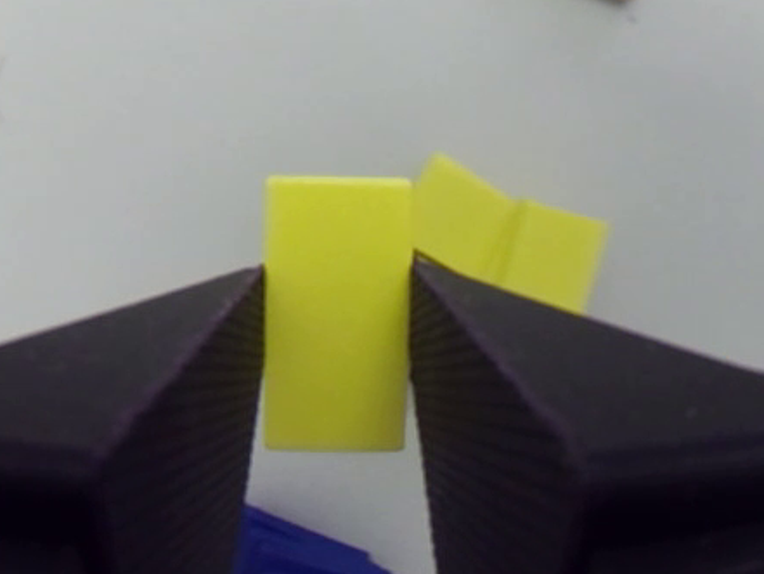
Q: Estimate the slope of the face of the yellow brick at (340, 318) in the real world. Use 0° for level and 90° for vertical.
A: 3 degrees.
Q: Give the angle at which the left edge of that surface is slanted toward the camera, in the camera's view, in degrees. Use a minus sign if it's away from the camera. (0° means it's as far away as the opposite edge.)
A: 0
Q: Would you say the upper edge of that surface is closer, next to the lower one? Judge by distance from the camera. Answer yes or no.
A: Yes.
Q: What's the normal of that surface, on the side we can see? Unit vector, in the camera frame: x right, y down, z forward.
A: (0.06, 0.15, -0.99)
